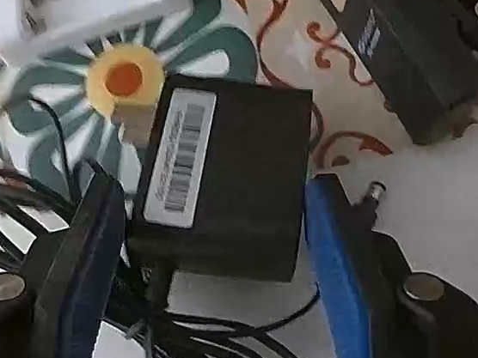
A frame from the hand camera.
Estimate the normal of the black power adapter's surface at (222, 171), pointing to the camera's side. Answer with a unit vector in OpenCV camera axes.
(0.02, -0.40, -0.92)
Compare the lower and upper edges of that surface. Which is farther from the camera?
Upper.
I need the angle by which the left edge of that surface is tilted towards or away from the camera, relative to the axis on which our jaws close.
2 degrees away.
